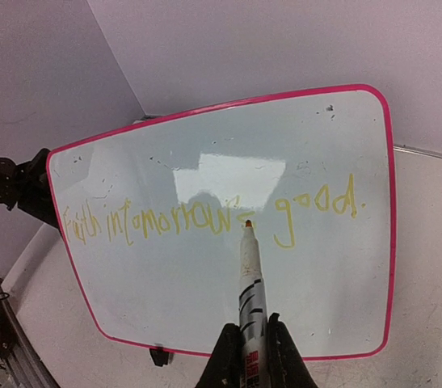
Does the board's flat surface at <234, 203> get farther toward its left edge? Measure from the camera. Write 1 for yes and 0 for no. 1
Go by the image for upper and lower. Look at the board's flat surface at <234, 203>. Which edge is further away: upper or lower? The lower edge
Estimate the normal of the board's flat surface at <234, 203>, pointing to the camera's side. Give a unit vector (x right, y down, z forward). x=-0.29, y=0.29, z=-0.91
